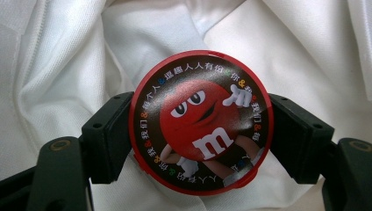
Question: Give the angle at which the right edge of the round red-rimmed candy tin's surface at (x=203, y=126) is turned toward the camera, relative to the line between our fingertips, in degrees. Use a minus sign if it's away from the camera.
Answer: 0

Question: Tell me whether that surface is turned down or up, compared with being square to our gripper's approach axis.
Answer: up

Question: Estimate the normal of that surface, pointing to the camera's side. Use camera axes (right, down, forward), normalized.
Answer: x=0.00, y=-0.06, z=-1.00

